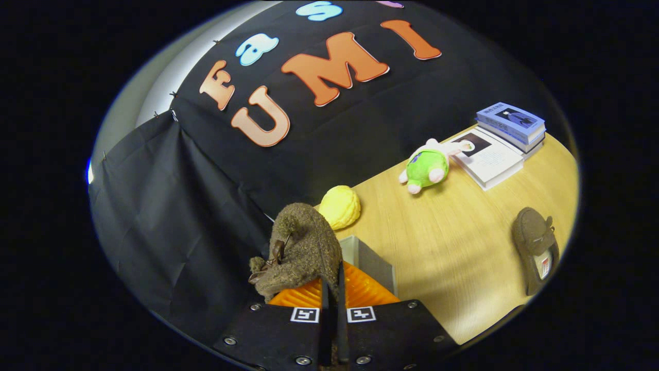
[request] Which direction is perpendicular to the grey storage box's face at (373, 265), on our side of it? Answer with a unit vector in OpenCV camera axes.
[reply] (0.81, -0.42, -0.40)
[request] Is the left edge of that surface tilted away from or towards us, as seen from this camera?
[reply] Towards us.
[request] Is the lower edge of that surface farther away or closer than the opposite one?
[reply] Closer.
